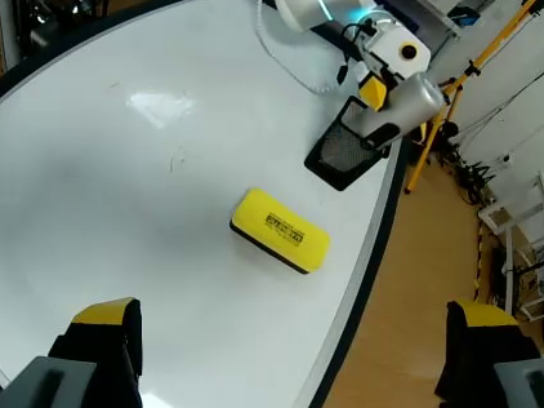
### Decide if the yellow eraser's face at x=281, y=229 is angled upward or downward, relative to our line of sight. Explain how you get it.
Normal (right, down, forward): [0.33, -0.36, -0.87]
Result: Up

